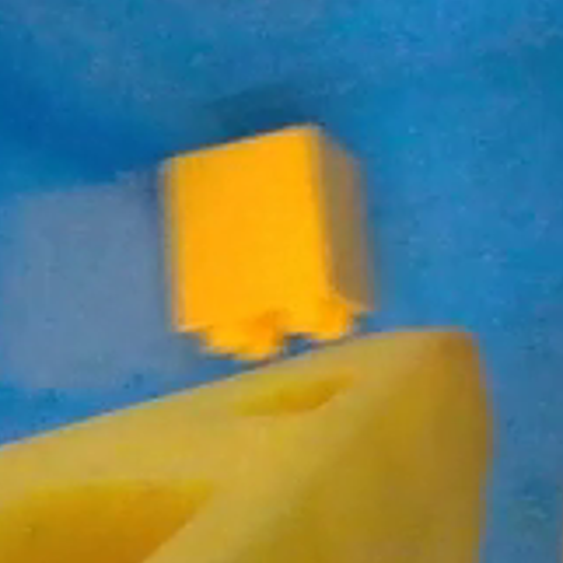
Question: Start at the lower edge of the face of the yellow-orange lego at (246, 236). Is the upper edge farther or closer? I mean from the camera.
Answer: Farther

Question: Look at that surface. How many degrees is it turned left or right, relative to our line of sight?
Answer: 20 degrees left

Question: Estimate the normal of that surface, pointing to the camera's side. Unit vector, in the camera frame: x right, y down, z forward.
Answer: [-0.32, -0.14, -0.94]

